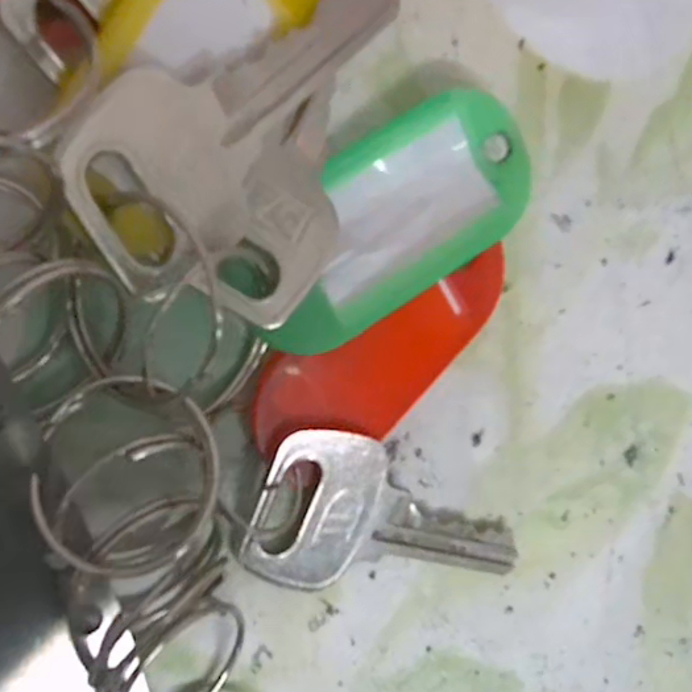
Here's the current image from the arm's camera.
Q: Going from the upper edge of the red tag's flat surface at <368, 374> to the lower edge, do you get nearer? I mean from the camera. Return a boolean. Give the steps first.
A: Normal (right, down, forward): (0.46, 0.27, -0.84)
Result: False
